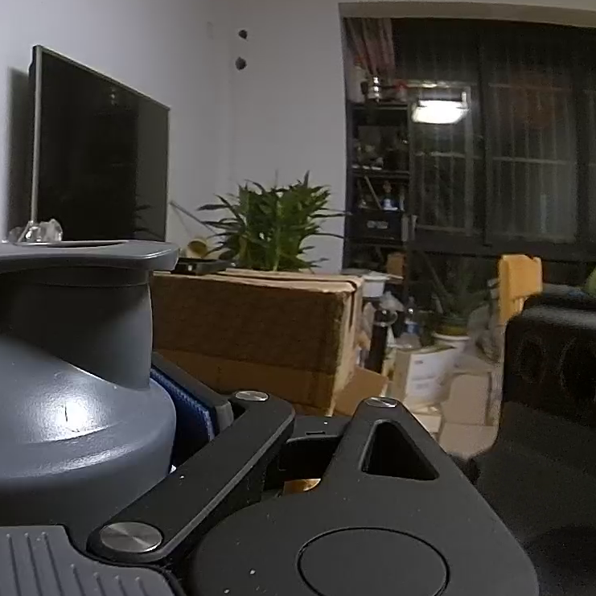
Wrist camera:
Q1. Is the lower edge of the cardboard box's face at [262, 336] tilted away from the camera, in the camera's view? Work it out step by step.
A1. Normal (right, down, forward): (-0.18, 0.09, -0.98)
Result: yes

